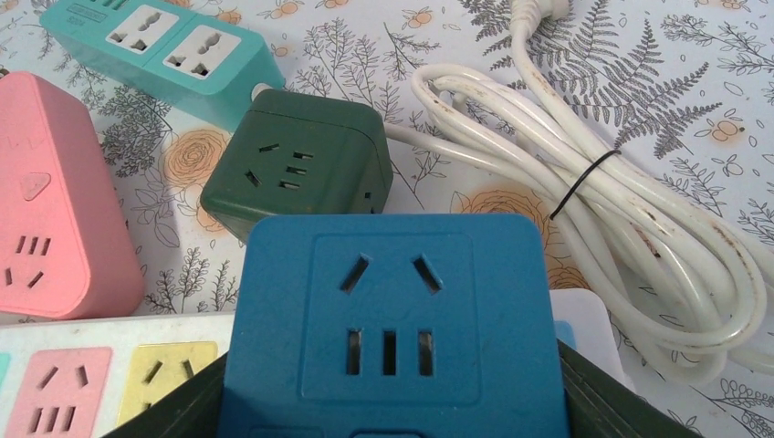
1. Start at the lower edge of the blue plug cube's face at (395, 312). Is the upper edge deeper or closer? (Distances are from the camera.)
Deeper.
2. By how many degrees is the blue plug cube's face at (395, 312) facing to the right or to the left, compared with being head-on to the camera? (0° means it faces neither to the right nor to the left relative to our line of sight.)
Left by 2°.
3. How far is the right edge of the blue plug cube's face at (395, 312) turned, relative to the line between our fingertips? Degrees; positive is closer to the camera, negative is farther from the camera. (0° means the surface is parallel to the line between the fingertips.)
1
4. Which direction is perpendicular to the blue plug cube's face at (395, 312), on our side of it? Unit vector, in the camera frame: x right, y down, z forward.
x=-0.05, y=-0.41, z=-0.91
